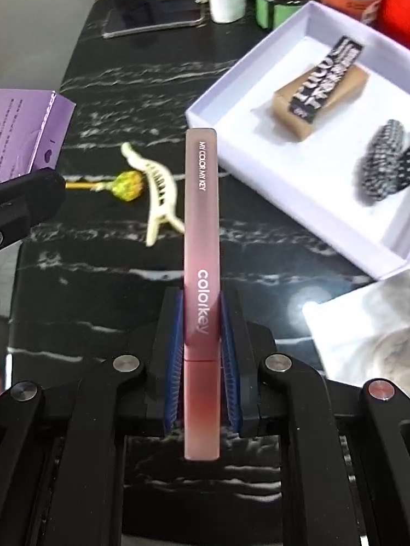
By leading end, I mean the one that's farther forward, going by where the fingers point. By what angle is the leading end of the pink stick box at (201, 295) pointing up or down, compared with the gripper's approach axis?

Up by 59 degrees

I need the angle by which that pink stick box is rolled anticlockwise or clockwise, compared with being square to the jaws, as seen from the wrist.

0 degrees

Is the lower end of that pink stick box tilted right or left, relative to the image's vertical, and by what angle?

0 degrees

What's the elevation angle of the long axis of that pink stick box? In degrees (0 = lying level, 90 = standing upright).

5 degrees

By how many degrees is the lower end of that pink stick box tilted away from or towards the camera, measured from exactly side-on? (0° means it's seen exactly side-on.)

Towards by 2 degrees

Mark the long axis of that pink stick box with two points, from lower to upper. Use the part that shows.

(202, 460) and (201, 128)

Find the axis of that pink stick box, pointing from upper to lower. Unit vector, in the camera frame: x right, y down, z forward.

(0.00, 1.00, -0.09)

